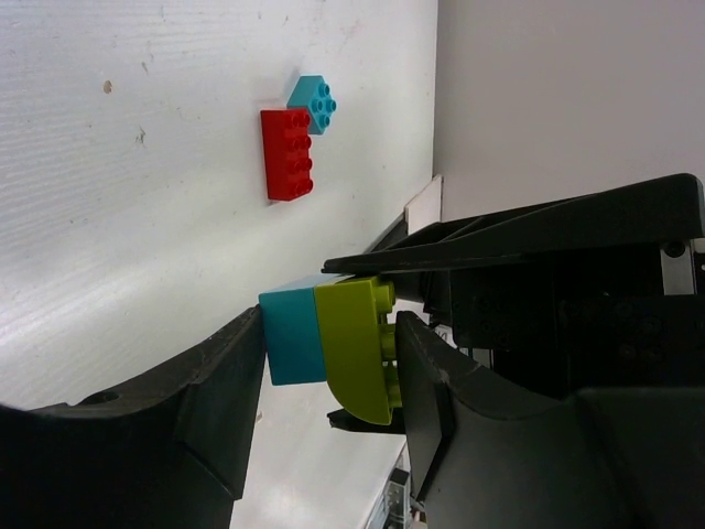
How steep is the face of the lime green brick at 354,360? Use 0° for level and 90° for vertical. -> 74°
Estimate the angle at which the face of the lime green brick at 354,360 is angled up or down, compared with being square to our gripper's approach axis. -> 44° up
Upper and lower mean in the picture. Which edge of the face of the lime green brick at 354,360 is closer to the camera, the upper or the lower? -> Upper
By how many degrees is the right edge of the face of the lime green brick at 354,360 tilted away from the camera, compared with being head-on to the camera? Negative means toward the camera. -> -9
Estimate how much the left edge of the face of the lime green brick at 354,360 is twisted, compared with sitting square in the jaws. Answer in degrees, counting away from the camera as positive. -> 8
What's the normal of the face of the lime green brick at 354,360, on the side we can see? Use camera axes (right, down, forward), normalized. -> [-0.15, 0.10, -0.98]
